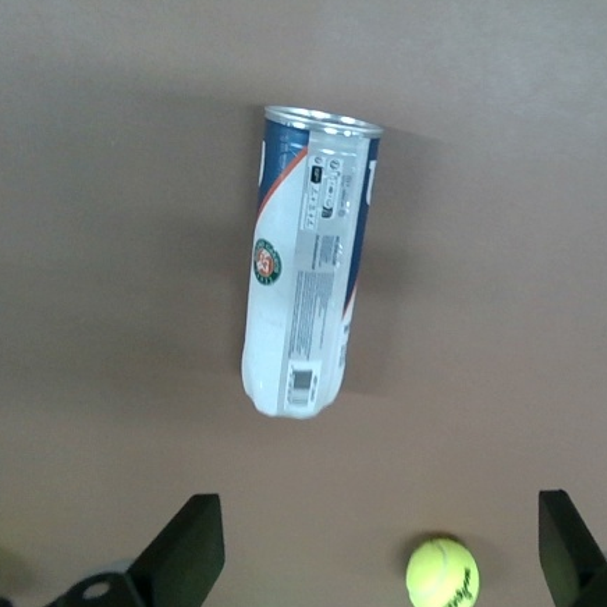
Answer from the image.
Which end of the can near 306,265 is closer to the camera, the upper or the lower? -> Upper
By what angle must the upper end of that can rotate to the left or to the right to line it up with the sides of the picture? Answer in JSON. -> {"turn": "left", "degrees": 6}
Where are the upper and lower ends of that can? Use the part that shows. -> 324,111 and 289,416
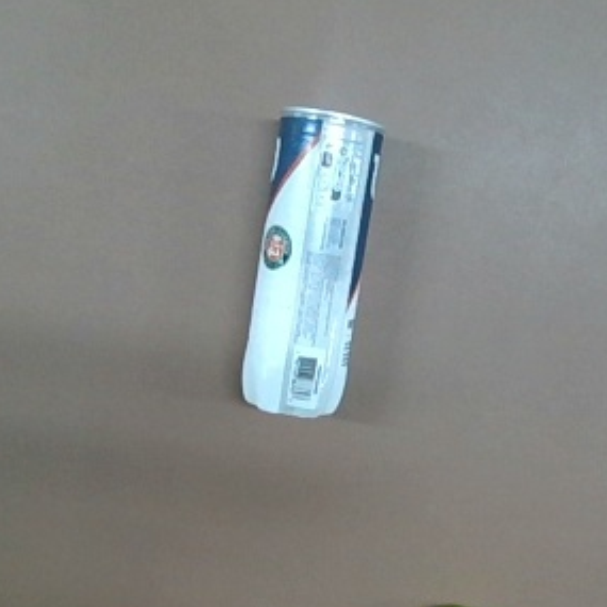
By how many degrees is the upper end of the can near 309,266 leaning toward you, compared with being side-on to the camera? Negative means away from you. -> 4
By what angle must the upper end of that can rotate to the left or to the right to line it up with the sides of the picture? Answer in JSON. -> {"turn": "left", "degrees": 7}
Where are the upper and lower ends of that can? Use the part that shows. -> 329,110 and 290,415
